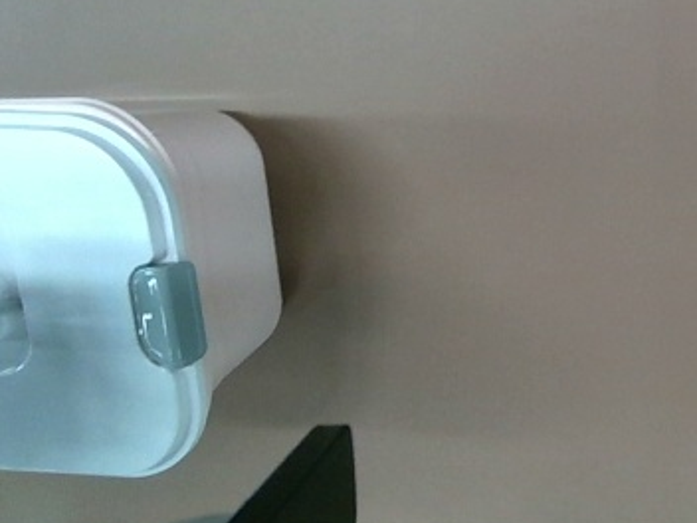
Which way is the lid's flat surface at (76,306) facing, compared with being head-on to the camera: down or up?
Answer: Down.
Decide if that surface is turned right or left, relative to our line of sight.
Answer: Left.
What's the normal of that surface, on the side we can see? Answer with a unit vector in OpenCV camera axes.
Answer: (-0.44, 0.32, -0.84)
